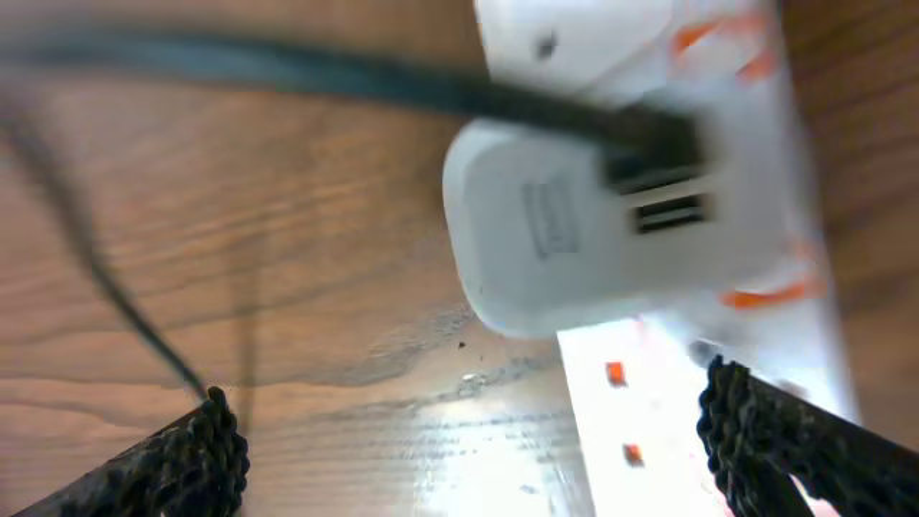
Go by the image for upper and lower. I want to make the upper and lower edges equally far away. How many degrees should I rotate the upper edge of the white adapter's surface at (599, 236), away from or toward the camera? Turn it away from the camera by 4 degrees
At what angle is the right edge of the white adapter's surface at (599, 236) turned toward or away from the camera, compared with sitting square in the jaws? Toward by 18 degrees
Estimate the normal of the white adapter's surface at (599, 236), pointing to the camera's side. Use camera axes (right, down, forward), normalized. [-0.30, 0.11, -0.95]
